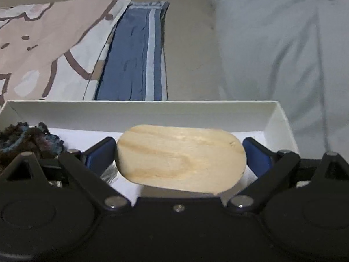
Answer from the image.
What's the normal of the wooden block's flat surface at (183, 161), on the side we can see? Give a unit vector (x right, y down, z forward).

(-0.16, -0.30, -0.94)

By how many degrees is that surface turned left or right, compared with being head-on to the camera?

left by 7°

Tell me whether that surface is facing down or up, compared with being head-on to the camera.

up

